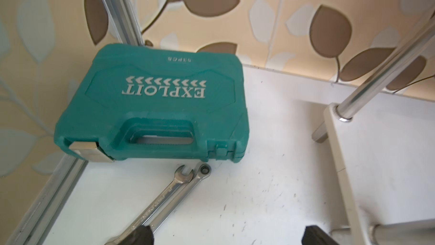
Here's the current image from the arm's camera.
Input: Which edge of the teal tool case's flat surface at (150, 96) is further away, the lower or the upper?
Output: Upper
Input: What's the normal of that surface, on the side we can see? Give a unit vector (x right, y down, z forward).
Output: [0.04, -0.59, -0.81]
